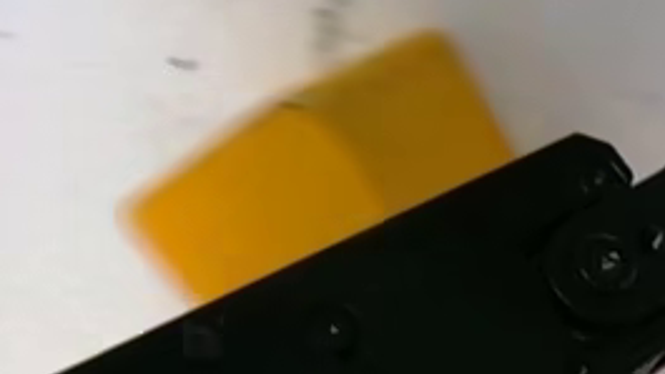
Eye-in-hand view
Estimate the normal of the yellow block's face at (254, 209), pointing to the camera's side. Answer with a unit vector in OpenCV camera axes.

[-0.50, 0.34, -0.80]

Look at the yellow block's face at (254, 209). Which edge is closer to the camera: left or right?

Right.

